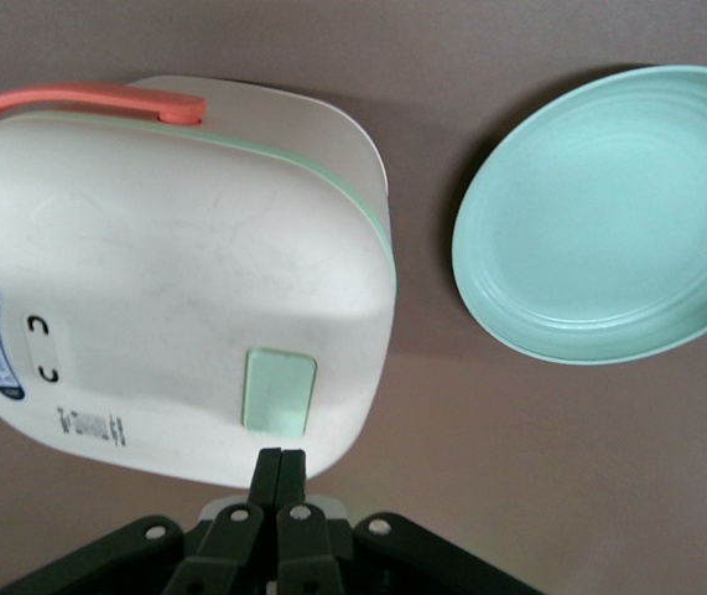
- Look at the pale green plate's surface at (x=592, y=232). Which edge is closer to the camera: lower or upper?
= Upper.
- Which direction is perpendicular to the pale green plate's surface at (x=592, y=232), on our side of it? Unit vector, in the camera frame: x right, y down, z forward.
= [-0.05, 0.52, -0.85]
